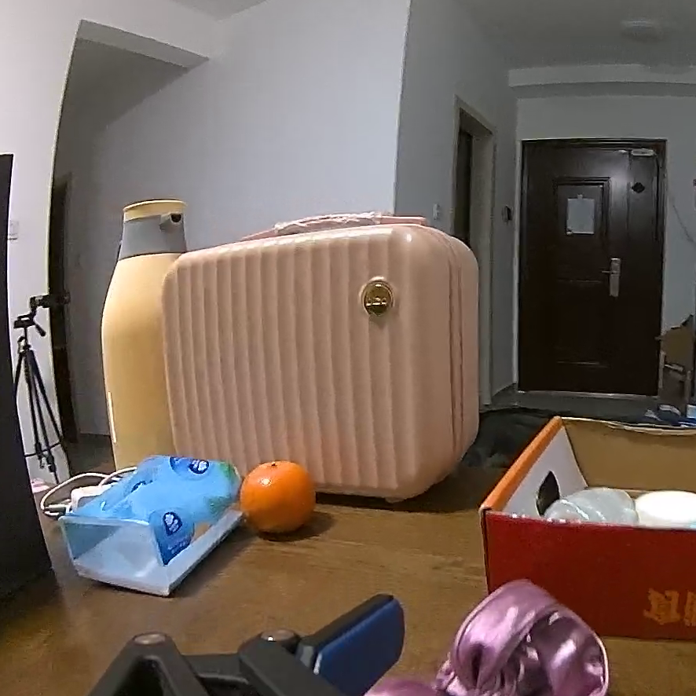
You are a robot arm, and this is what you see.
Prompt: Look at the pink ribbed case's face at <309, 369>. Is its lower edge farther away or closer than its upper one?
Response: Farther away

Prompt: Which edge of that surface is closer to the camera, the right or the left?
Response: Right

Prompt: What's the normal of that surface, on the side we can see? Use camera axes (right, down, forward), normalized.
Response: x=-0.46, y=0.11, z=-0.88

